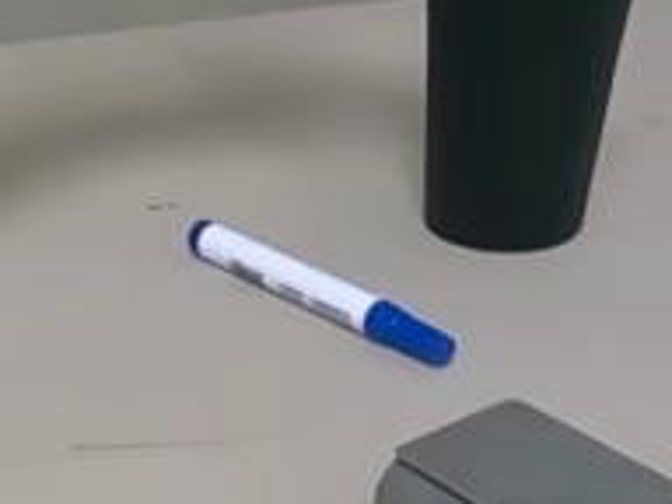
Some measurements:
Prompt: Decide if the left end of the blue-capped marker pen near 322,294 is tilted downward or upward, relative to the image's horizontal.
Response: upward

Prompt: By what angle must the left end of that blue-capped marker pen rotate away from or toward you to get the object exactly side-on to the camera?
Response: turn it toward me by 41 deg

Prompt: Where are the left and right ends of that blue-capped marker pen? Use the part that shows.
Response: 191,231 and 454,357

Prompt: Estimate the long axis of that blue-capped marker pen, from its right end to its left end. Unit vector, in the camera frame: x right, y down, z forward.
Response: (-0.69, -0.31, 0.65)

